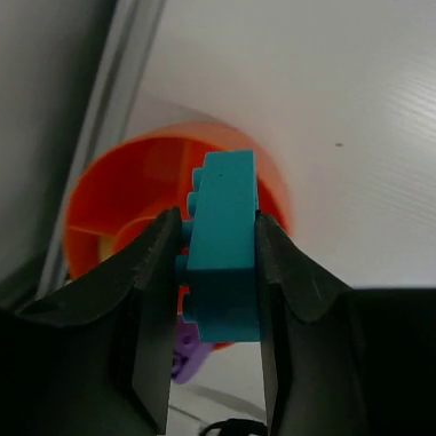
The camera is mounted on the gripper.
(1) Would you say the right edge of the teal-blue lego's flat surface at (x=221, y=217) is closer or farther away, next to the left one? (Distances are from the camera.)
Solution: closer
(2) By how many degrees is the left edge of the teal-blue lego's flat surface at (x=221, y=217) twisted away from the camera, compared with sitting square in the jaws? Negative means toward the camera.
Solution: 3
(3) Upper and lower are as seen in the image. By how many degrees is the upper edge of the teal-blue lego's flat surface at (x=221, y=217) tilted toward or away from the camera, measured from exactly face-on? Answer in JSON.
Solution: {"direction": "away", "degrees": 53}
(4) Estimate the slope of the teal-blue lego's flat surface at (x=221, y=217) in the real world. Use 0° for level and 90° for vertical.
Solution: 71 deg
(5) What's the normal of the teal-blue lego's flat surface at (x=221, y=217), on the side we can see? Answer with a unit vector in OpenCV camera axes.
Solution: [-0.09, -0.79, -0.60]
